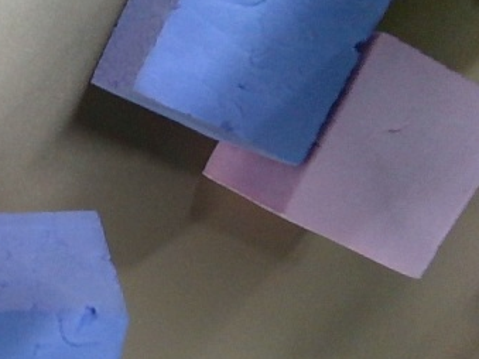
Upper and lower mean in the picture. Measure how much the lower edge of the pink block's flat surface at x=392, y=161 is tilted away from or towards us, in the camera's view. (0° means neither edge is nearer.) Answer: 15 deg away.
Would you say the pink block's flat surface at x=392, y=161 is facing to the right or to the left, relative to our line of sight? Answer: Right.
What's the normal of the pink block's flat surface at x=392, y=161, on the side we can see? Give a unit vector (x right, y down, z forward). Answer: x=0.46, y=0.22, z=-0.86
